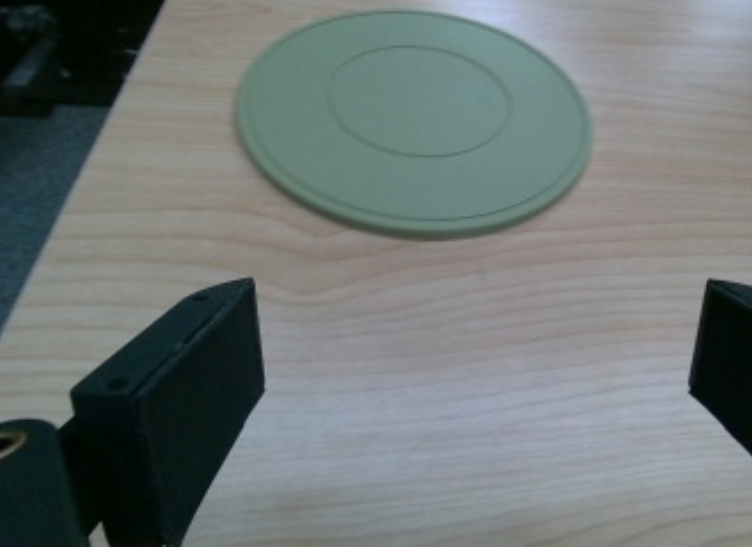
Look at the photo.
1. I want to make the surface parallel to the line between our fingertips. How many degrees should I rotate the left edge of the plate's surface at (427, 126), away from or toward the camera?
Turn it 6° away from the camera.
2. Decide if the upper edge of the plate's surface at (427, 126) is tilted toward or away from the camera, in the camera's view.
Away.
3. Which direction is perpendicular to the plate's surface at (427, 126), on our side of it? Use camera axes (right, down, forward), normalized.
(0.01, -0.58, -0.81)
